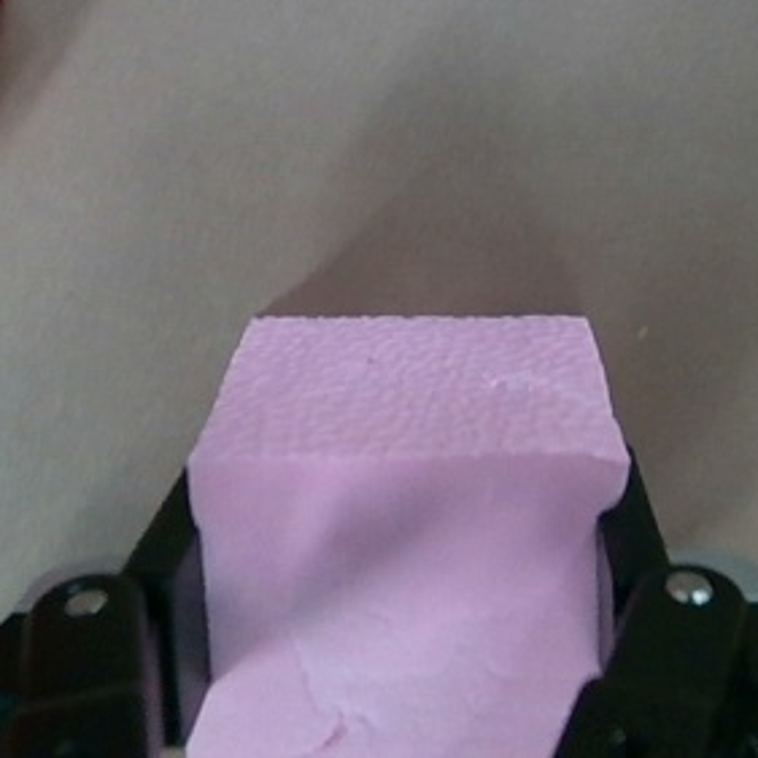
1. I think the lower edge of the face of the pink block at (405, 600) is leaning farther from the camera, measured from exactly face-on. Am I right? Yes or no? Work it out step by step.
Normal (right, down, forward): [-0.04, 0.31, -0.95]
Result: Yes
